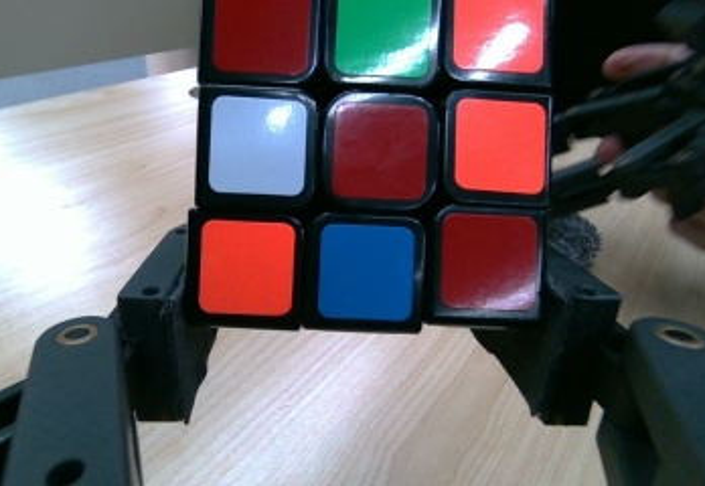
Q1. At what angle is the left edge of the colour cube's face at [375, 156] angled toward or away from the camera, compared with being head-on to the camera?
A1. Toward the camera by 10 degrees

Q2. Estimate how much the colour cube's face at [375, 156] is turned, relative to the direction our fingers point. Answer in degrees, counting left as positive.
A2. 0

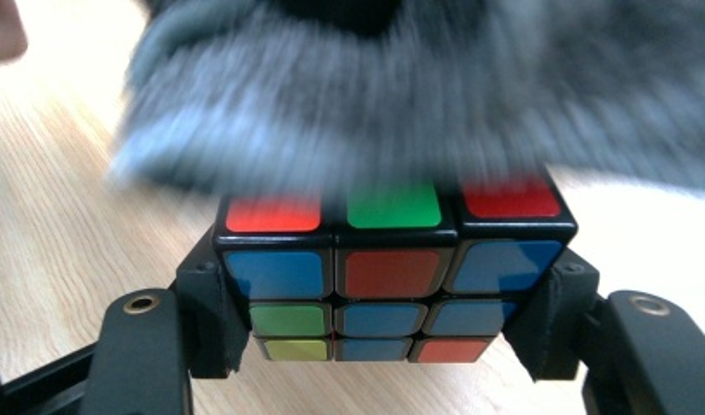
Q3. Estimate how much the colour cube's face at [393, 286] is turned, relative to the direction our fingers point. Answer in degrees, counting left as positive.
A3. -2

